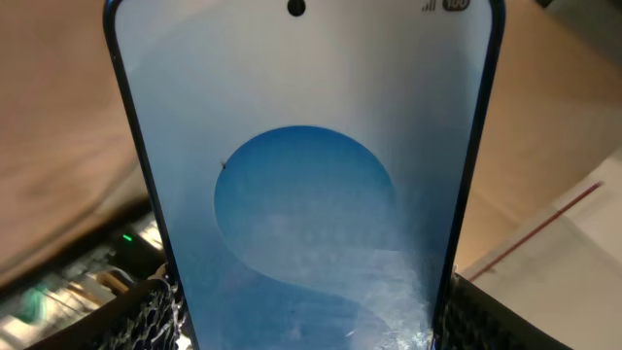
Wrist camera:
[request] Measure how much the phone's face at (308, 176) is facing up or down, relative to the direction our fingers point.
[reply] up by 4 deg
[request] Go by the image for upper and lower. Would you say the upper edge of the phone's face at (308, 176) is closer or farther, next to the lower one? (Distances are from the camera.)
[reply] closer
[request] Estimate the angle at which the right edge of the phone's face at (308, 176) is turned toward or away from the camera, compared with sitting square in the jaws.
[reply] toward the camera by 3 deg
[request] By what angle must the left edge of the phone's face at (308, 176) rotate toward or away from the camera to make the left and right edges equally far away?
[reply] turn it toward the camera by 4 deg
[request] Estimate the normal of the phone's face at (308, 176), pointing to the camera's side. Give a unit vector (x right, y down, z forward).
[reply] (-0.06, 0.37, -0.93)
